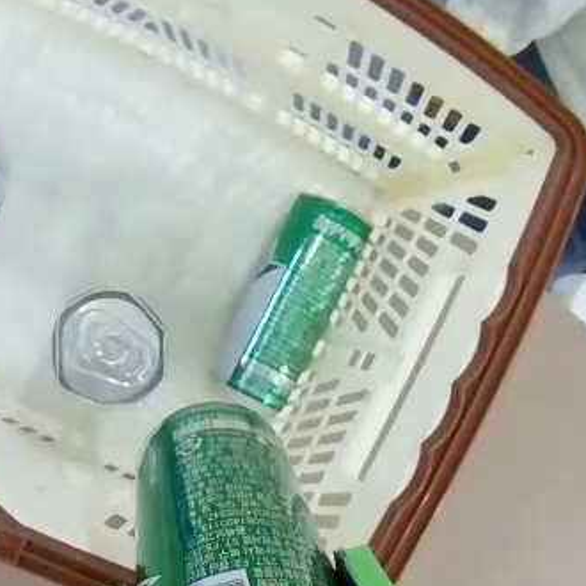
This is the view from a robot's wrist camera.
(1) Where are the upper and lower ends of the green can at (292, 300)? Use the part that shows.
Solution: (336, 203) and (248, 397)
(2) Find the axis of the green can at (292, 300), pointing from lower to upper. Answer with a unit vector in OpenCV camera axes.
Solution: [0.41, -0.89, 0.19]
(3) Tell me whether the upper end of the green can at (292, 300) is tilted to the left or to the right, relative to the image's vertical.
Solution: right
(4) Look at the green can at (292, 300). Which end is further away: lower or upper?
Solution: upper
